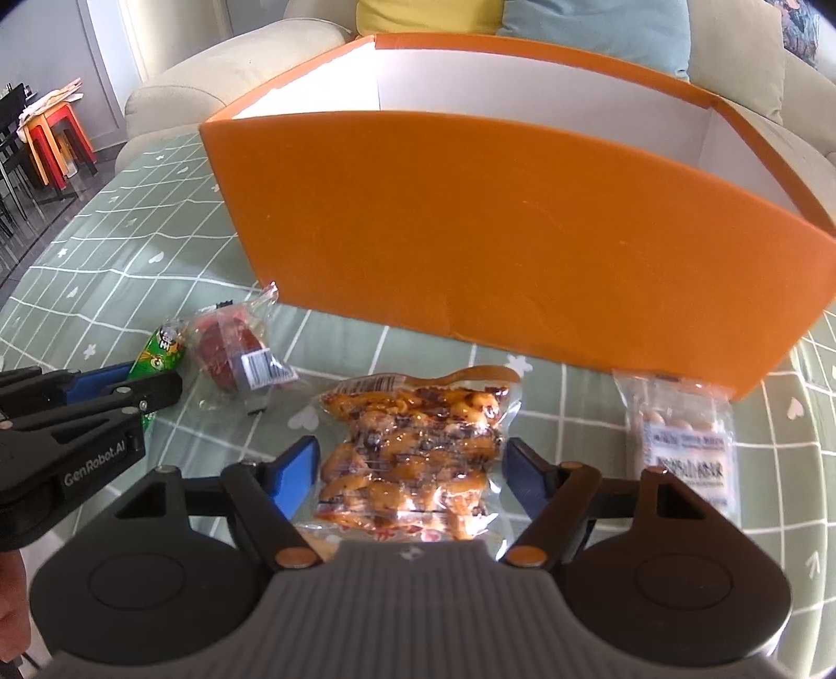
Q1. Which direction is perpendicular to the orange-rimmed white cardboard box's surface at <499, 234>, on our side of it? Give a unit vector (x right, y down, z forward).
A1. [-0.28, 0.77, -0.57]

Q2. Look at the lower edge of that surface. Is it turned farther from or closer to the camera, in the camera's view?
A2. Farther from the camera.

